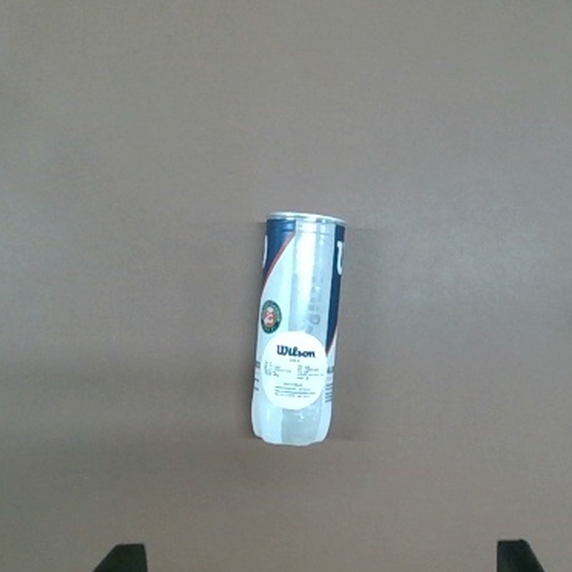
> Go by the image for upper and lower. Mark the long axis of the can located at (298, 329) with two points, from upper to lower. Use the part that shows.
(308, 213) and (288, 444)
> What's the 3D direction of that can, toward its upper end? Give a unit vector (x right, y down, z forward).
(0.09, -1.00, -0.02)
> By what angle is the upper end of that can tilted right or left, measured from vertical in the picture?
5° right
